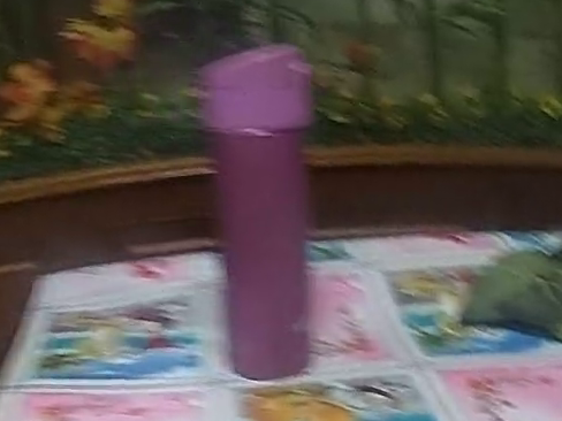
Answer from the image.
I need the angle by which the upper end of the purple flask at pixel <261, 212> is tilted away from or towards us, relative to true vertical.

Towards us by 2°

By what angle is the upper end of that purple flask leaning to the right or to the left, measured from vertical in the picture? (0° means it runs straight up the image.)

To the left by 4°

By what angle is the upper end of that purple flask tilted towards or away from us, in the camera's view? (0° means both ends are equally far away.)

Towards us by 17°

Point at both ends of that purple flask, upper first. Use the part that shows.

<248, 47> and <270, 379>

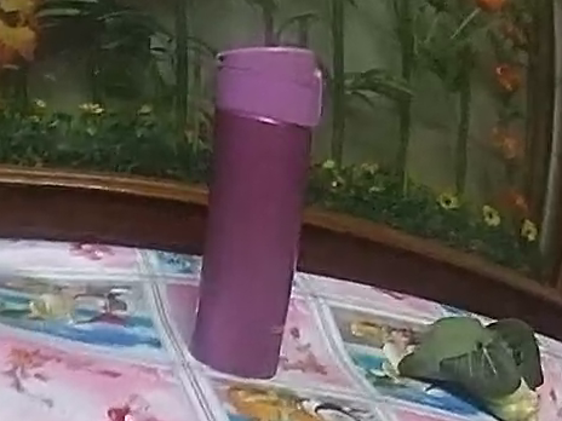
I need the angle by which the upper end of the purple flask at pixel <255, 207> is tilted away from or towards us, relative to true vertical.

Towards us by 2°

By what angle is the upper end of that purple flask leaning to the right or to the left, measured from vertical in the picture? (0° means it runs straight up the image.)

To the right by 6°

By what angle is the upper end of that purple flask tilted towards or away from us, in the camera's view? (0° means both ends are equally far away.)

Towards us by 10°

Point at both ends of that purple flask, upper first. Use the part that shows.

<265, 39> and <229, 375>

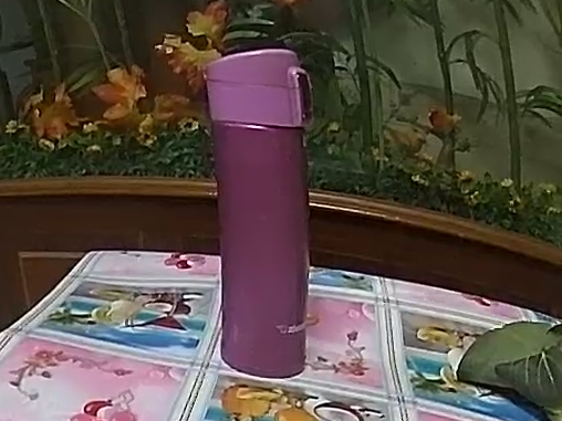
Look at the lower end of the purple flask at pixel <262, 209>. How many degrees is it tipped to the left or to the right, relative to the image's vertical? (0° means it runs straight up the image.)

To the right by 2°

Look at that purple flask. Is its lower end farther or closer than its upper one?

Farther

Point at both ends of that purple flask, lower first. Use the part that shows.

<260, 377> and <246, 44>

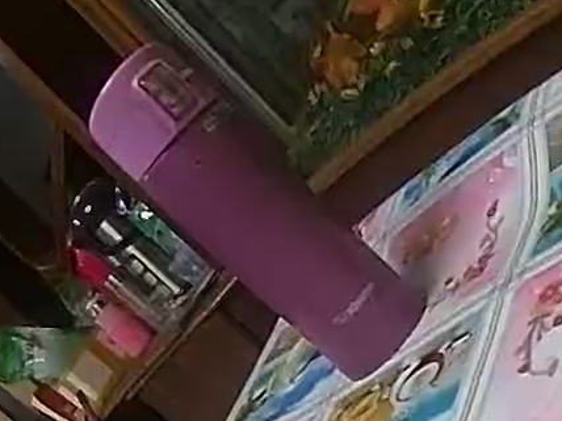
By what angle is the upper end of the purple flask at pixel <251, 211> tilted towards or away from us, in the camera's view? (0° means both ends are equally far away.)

Towards us by 6°

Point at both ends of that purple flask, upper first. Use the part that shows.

<116, 69> and <394, 353>

